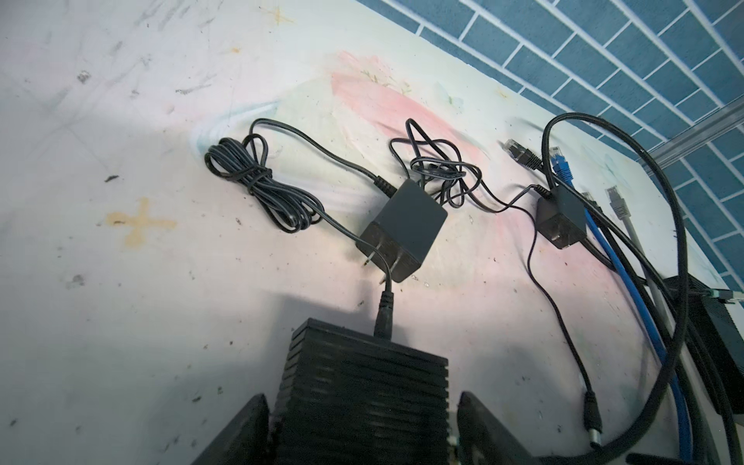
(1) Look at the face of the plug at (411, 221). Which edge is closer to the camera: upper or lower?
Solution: Lower
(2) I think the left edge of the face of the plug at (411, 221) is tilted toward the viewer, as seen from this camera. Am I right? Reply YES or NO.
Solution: YES
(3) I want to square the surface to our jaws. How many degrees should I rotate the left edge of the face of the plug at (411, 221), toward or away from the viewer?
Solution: Turn it 24 degrees away from the viewer
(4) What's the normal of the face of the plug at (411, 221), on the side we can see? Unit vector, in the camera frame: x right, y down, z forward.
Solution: (0.44, -0.50, -0.75)
